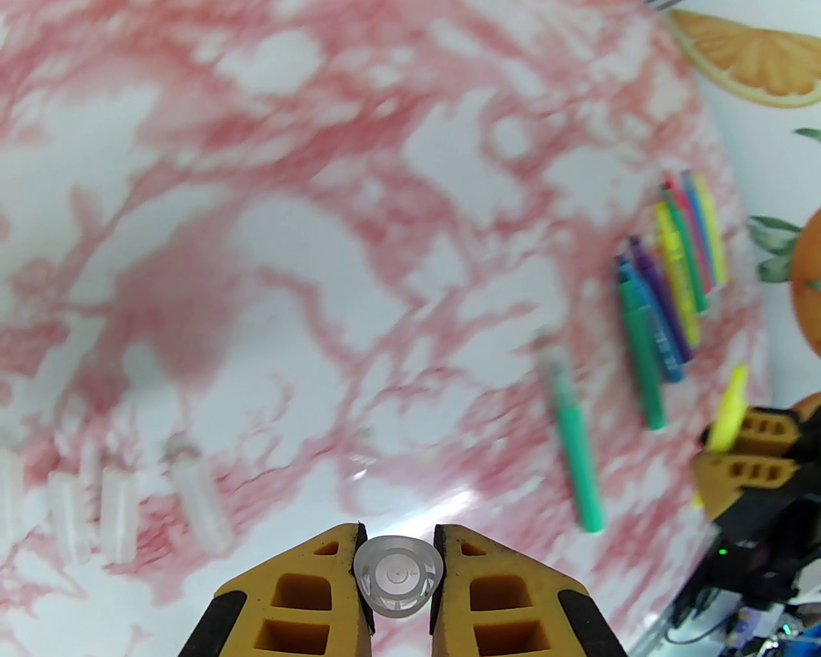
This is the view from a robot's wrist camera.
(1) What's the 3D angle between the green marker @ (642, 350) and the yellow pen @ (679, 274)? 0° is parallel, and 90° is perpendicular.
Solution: 4°.
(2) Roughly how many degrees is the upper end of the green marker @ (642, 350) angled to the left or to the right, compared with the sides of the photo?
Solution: 12° left.
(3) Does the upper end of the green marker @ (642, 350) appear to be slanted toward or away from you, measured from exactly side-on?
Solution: Toward.
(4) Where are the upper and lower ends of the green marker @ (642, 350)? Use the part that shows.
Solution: (621, 271) and (656, 429)
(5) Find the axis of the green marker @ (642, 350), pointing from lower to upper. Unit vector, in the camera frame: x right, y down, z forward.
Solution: x=-0.35, y=-0.93, z=-0.12
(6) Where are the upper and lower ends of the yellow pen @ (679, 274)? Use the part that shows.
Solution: (658, 203) and (694, 346)
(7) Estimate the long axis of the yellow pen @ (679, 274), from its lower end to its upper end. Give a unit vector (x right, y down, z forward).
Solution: x=-0.30, y=-0.95, z=-0.06
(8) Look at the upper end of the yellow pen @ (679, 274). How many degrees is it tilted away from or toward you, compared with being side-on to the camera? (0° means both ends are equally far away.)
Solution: 7° toward.
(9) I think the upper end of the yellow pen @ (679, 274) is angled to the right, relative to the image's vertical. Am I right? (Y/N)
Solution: N
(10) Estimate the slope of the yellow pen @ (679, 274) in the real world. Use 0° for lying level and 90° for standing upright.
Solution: 2°.
